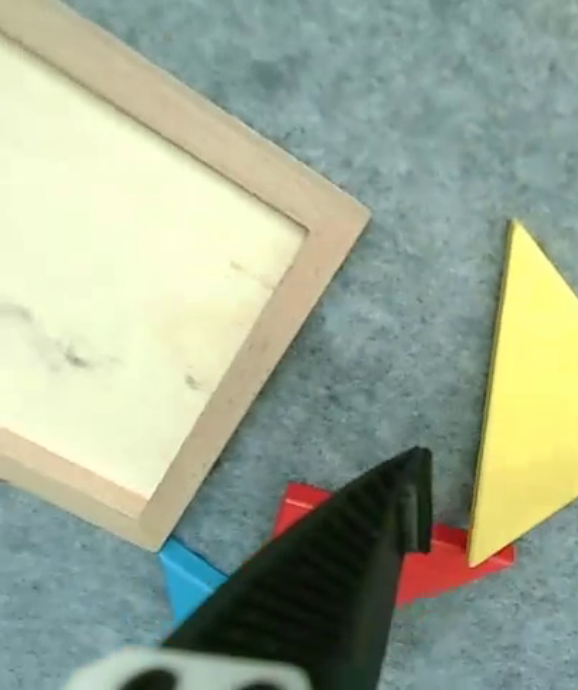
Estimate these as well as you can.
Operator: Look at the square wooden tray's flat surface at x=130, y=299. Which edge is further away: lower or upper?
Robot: lower
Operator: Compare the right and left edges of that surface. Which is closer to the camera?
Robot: right
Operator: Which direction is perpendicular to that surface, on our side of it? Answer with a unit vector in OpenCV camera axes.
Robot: [-0.29, 0.41, -0.86]
